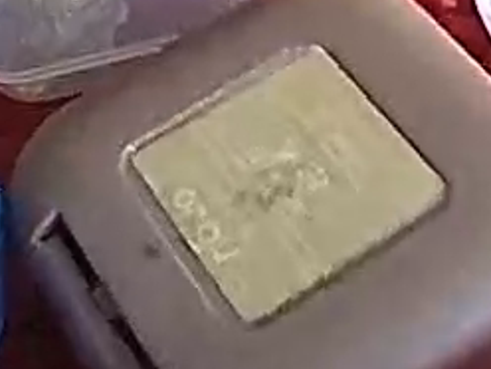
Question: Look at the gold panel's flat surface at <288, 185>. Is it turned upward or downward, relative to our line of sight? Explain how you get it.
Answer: Normal (right, down, forward): (-0.16, -0.51, -0.84)
Result: Upward

